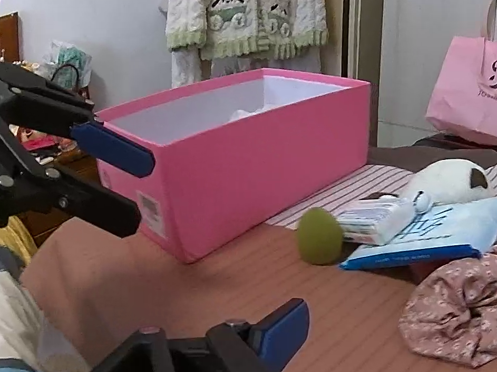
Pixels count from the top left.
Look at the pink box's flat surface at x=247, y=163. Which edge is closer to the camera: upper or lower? the upper edge
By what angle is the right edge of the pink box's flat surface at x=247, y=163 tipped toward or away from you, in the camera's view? 41 degrees away from me
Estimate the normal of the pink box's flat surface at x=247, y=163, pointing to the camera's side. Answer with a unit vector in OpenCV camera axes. (0.64, 0.27, -0.72)
